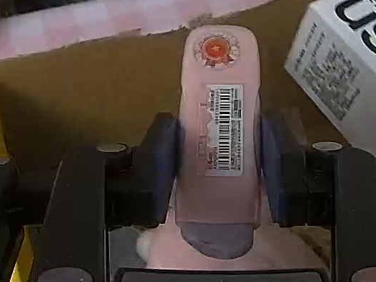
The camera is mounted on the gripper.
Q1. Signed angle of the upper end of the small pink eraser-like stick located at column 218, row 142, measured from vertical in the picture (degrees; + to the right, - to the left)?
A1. 3

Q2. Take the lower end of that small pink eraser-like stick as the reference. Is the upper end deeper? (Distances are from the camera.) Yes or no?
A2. Yes

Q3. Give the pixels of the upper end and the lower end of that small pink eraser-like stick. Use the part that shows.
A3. column 224, row 26 and column 211, row 258

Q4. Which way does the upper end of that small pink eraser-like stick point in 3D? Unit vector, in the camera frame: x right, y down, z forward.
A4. (0.08, -0.92, 0.39)

